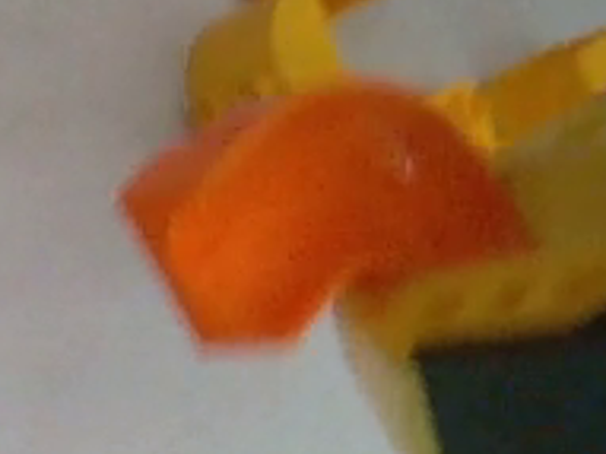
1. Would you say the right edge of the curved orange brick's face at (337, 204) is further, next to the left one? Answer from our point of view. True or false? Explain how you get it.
Normal (right, down, forward): x=0.66, y=-0.06, z=-0.74
Result: true
